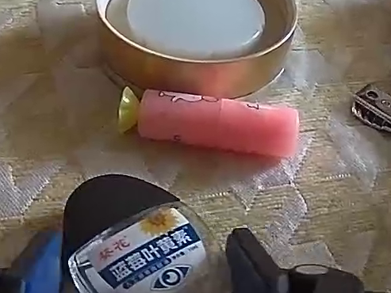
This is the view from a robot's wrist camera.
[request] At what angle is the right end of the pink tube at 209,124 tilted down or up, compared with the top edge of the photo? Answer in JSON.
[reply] {"direction": "down", "degrees": 10}
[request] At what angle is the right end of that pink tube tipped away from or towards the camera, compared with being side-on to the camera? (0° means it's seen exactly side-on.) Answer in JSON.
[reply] {"direction": "none", "degrees": 0}
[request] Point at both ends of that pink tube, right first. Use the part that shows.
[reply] 299,140 and 119,107
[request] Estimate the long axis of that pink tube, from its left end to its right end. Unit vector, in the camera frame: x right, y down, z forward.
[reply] (0.98, 0.18, -0.01)
